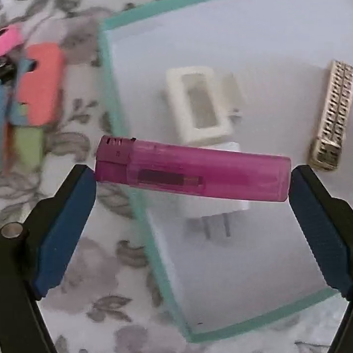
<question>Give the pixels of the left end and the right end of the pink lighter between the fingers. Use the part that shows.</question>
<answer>[95, 158] and [289, 180]</answer>
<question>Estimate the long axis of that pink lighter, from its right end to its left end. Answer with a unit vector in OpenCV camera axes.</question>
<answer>[-0.99, -0.12, 0.05]</answer>
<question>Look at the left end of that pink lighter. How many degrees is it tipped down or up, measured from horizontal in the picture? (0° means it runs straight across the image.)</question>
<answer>up by 6°</answer>
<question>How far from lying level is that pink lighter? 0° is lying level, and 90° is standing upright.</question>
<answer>4°</answer>
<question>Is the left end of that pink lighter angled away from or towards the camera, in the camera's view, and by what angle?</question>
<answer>0°</answer>
